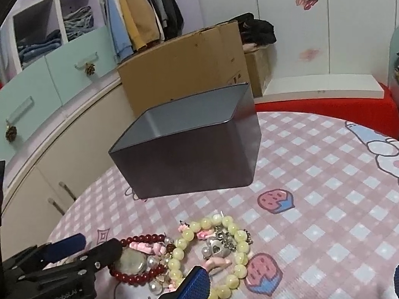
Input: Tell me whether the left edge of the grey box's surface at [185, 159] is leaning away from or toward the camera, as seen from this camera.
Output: away from the camera
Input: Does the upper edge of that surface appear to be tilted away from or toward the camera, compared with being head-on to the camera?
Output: toward the camera
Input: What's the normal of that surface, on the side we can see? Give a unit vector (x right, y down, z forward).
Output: (-0.28, 0.59, -0.76)
